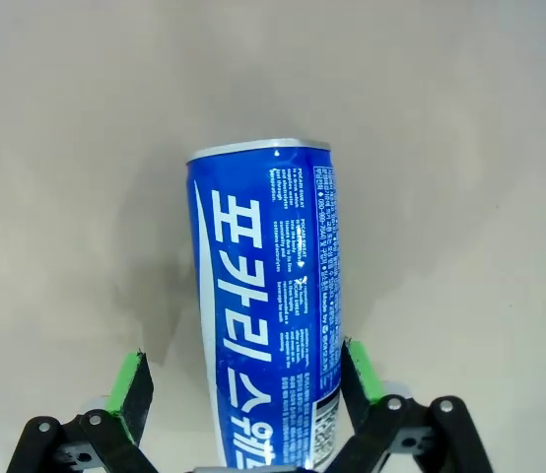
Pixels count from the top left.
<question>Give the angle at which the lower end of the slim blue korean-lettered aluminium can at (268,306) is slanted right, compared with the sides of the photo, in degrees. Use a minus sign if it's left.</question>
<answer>6</answer>
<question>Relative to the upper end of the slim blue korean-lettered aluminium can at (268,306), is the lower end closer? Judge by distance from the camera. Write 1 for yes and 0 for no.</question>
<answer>0</answer>
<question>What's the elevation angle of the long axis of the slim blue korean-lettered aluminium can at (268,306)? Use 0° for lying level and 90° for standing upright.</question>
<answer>1 degree</answer>
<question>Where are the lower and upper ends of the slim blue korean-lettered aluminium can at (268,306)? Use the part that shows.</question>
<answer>(284,470) and (248,142)</answer>
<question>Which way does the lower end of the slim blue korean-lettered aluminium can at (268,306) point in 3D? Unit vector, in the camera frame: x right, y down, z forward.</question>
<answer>x=0.11, y=0.99, z=0.10</answer>
